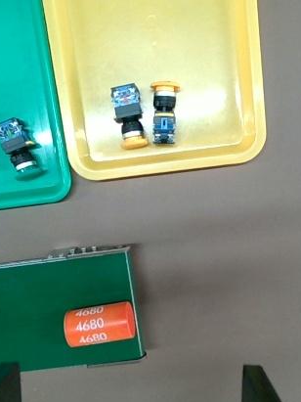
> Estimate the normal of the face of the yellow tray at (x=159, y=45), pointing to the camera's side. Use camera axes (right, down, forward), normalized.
x=-0.04, y=0.10, z=-0.99
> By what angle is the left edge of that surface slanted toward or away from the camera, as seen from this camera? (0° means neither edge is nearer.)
Away by 1°
